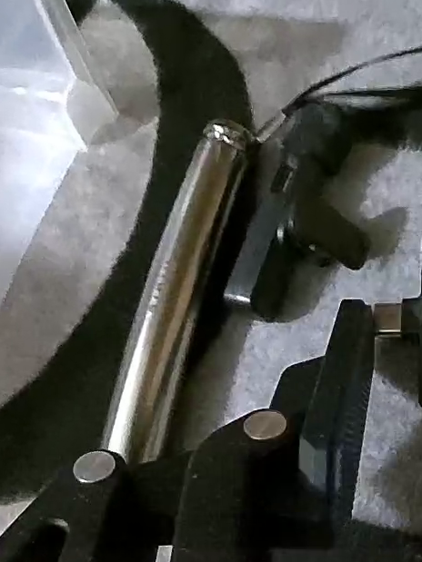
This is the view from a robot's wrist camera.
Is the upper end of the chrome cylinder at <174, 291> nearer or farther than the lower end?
farther

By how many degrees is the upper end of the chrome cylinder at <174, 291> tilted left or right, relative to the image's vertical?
18 degrees right

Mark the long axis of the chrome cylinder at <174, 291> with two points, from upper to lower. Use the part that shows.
<236, 122> and <126, 463>

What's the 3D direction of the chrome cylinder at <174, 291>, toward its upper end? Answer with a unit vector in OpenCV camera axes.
[0.30, -0.91, 0.29]

